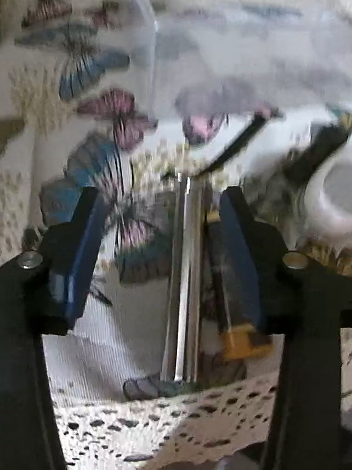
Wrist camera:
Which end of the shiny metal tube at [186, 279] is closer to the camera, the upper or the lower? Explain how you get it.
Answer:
Ends: lower [178, 382]; upper [192, 175]
Axis, upper to lower (right, down, forward): x=-0.07, y=0.88, z=-0.46
Result: the lower end
